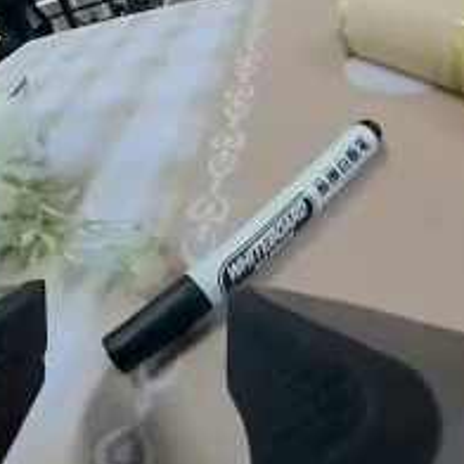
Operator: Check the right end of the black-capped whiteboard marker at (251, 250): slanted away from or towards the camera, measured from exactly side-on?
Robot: away from the camera
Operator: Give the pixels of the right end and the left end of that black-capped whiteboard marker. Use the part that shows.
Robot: (377, 124) and (111, 361)
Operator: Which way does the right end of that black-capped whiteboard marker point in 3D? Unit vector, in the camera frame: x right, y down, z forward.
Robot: [0.73, -0.62, 0.30]
